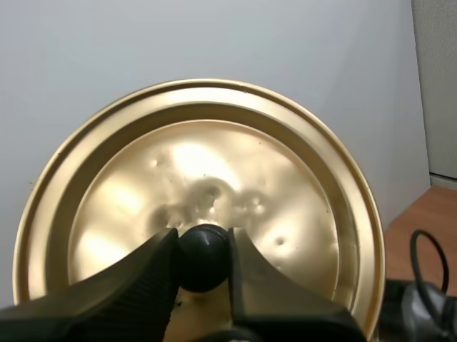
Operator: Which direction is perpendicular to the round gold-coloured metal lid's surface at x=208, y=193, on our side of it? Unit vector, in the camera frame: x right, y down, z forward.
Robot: x=0.01, y=-0.15, z=-0.99
